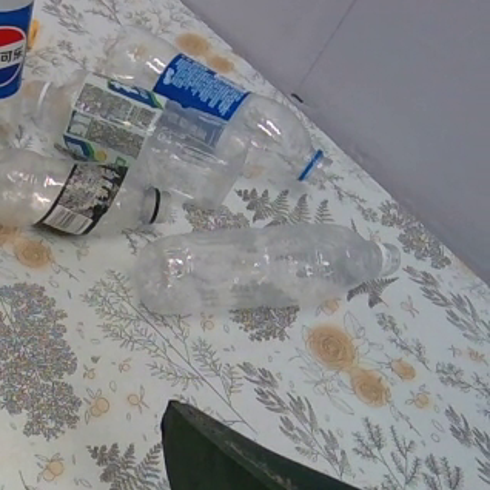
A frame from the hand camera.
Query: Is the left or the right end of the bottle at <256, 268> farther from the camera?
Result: right
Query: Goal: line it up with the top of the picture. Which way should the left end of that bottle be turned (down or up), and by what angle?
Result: turn it 6 degrees up
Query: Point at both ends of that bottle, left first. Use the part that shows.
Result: <133, 282> and <399, 253>
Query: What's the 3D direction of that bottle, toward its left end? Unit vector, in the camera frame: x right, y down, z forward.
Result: [-0.92, 0.08, -0.37]
